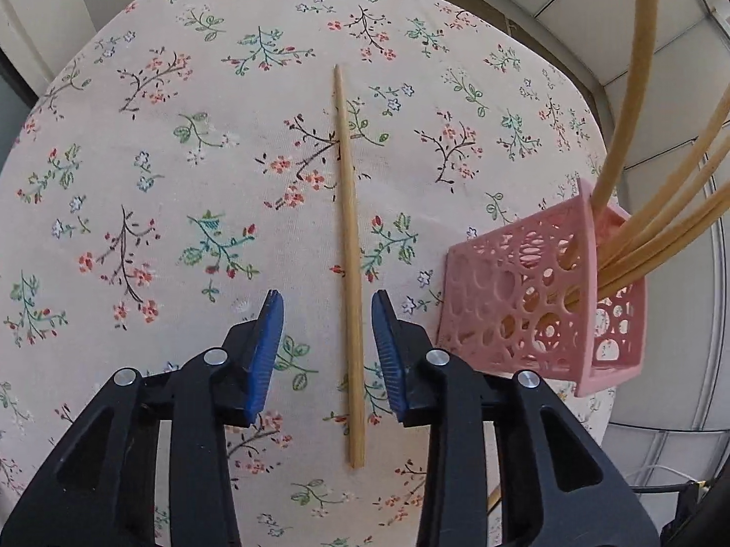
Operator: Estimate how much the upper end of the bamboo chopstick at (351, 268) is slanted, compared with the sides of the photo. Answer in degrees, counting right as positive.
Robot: -3
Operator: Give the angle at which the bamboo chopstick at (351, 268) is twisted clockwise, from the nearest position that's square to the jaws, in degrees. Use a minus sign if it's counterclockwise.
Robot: -3
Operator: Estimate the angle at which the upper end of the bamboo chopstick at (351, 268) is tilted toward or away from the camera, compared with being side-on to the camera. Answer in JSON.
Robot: {"direction": "away", "degrees": 6}
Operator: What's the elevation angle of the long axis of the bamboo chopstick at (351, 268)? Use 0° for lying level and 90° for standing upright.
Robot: 0 degrees.
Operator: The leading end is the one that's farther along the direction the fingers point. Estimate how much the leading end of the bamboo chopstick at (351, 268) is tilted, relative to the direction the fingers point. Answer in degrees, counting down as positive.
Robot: -62
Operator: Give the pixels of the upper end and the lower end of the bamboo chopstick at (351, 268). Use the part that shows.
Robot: (338, 65) and (357, 469)
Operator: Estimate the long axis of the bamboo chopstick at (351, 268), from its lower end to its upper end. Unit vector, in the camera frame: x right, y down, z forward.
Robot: [-0.05, -1.00, 0.05]
